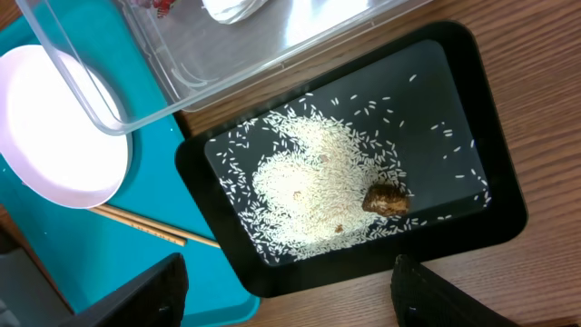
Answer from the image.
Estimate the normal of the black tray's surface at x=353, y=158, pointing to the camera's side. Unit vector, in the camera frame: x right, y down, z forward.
x=-0.21, y=0.31, z=-0.93

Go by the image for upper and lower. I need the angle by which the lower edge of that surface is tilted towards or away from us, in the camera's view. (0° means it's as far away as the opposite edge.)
Away by 17°.

